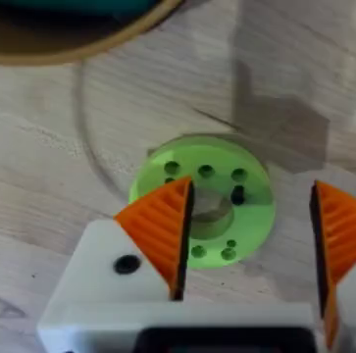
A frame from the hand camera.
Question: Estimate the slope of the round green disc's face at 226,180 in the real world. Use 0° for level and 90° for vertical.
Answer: 1°.

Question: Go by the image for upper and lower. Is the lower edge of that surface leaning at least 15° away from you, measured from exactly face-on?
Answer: Yes.

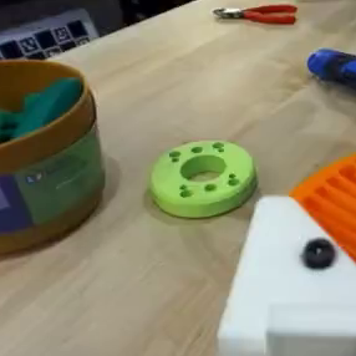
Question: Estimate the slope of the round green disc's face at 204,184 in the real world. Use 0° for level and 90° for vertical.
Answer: 1°.

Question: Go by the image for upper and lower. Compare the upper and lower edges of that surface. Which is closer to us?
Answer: Lower.

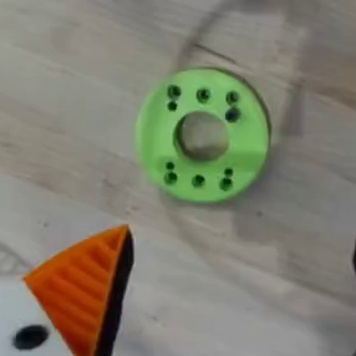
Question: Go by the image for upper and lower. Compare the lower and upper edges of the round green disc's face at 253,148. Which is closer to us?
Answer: Upper.

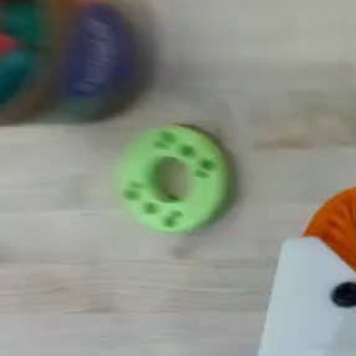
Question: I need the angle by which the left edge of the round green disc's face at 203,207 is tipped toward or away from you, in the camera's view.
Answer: Away by 27°.

